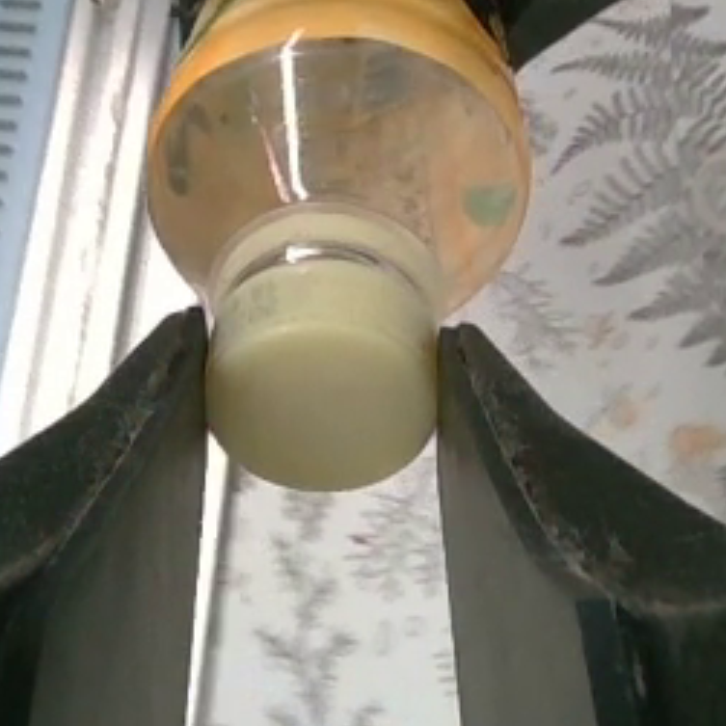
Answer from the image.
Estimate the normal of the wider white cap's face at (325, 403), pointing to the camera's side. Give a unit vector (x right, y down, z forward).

[0.04, 0.65, -0.76]

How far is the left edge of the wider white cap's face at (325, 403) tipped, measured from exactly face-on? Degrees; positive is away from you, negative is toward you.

-1

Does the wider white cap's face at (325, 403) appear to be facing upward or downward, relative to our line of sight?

Down.

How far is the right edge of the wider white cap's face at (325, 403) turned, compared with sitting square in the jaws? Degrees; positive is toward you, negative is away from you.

-2

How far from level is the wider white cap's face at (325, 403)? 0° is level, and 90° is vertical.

51 deg.

